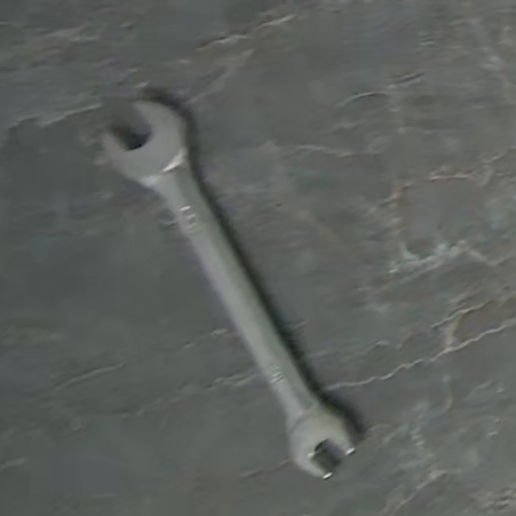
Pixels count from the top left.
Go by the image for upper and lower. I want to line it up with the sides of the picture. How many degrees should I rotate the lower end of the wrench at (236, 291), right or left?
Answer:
Turn it left by 30°
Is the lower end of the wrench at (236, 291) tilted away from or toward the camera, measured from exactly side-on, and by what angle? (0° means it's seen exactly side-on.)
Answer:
Toward by 3°
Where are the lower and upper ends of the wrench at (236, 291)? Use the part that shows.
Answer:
(338, 470) and (129, 103)
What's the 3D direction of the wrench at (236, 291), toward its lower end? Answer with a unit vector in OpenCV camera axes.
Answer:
x=0.46, y=0.89, z=-0.06
